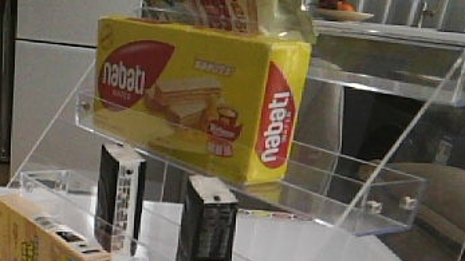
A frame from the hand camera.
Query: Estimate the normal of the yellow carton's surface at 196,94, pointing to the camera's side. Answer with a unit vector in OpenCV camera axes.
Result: (-0.69, 0.02, -0.72)
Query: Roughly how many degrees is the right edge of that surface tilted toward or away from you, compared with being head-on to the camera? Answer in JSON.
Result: {"direction": "toward", "degrees": 46}
